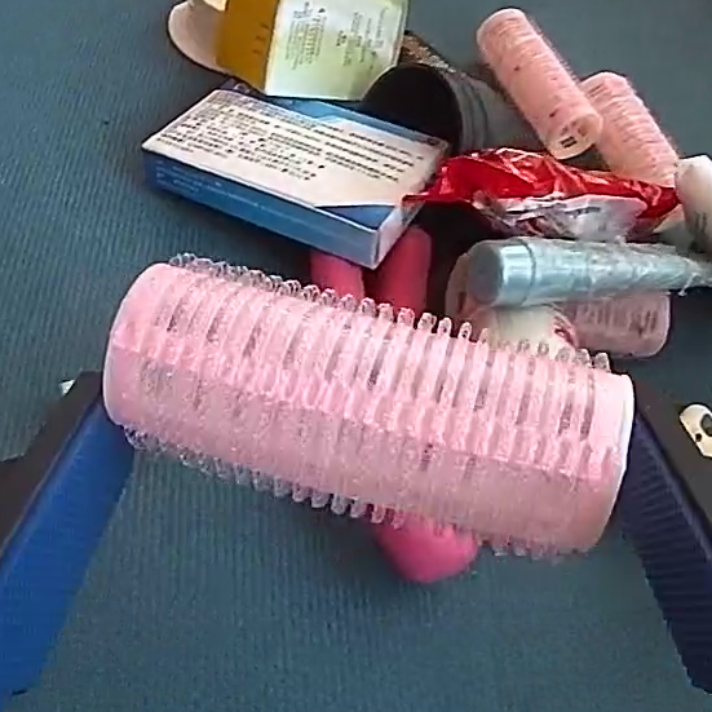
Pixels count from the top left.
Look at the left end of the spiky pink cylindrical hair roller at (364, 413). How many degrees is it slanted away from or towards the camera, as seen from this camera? 6° away
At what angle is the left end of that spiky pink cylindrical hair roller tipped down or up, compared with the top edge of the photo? 18° up
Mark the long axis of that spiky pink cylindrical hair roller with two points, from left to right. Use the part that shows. (112, 324) and (620, 485)
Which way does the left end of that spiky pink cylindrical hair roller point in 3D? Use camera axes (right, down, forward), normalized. (-0.95, -0.30, 0.12)
